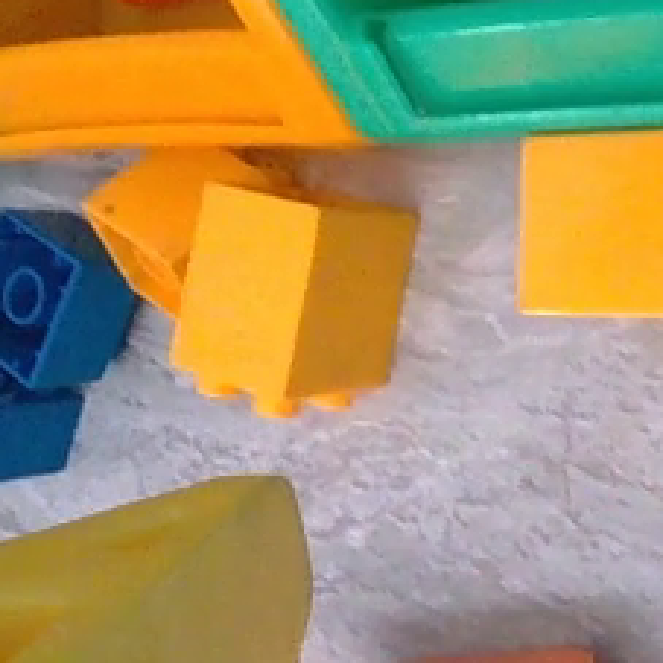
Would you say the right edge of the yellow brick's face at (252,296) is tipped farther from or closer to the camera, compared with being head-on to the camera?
closer
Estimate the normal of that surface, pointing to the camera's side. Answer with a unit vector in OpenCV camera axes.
(-0.65, 0.03, -0.76)
